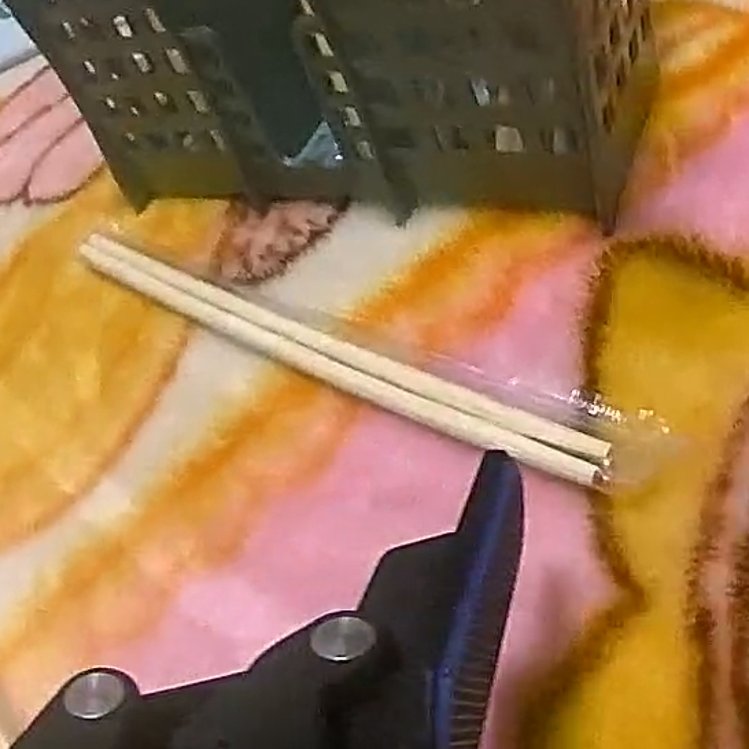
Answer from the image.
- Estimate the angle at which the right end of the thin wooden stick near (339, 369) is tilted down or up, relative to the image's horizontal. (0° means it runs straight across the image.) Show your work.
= Ends: right (605, 478); left (83, 245)
Result: 24° down
